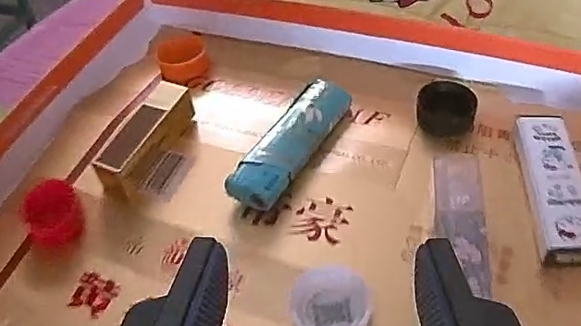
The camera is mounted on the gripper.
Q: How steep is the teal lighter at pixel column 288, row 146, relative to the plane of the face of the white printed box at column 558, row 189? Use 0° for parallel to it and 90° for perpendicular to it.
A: 1 degree
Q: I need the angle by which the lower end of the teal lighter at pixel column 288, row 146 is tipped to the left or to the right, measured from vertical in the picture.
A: to the left by 37 degrees
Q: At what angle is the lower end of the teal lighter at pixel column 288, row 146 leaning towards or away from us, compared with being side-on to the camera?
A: towards us by 37 degrees
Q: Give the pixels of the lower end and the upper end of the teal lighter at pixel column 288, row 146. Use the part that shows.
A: column 241, row 208 and column 335, row 83
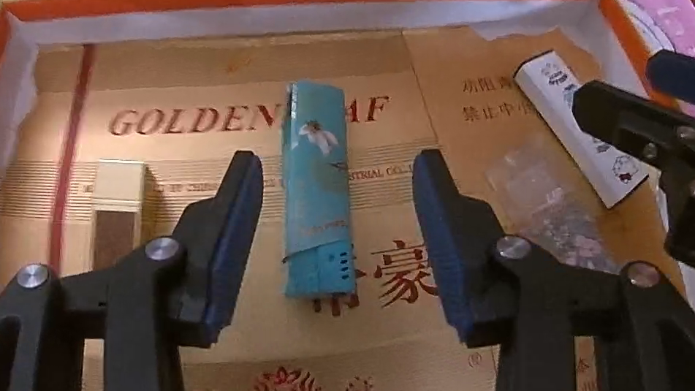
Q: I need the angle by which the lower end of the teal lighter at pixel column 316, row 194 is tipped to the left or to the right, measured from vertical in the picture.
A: to the right by 3 degrees
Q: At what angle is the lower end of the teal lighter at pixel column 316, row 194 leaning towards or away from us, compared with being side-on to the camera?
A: towards us by 24 degrees
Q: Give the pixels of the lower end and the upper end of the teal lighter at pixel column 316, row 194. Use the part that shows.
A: column 322, row 307 and column 311, row 80
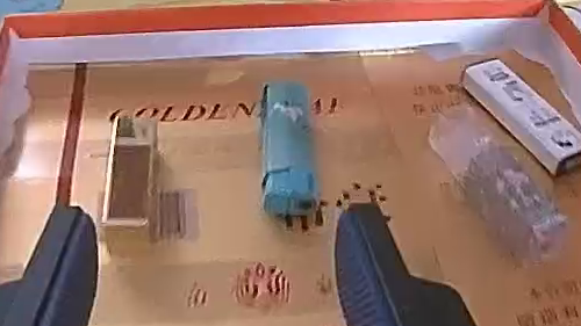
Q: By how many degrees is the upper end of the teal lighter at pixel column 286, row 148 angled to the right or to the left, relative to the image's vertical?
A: to the left by 3 degrees
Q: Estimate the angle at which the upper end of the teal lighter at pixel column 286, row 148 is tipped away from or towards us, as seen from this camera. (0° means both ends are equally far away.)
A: away from us by 50 degrees
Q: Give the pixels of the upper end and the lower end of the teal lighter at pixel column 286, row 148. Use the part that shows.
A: column 282, row 80 and column 289, row 215
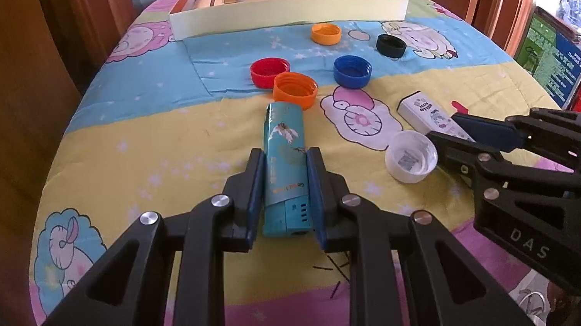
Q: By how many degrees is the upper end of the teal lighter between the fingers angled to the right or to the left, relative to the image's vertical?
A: to the left by 2 degrees
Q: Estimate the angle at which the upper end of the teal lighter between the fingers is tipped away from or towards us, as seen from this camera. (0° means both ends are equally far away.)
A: away from us by 31 degrees
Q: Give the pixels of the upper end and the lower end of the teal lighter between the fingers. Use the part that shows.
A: column 283, row 101 and column 288, row 236
